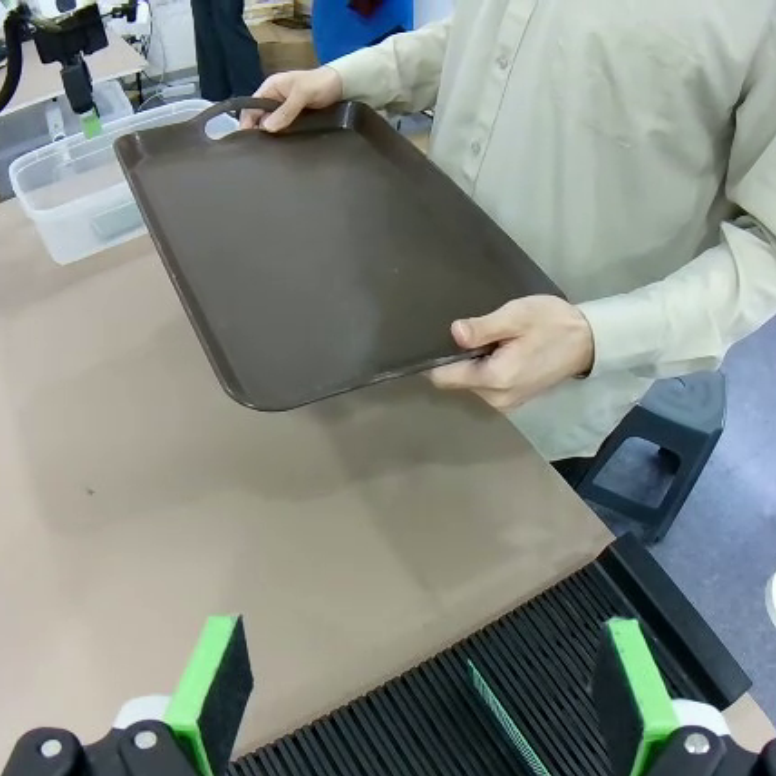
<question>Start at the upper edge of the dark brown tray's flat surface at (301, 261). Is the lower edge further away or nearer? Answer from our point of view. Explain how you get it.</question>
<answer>Normal (right, down, forward): (0.20, -0.64, -0.74)
Result: nearer</answer>
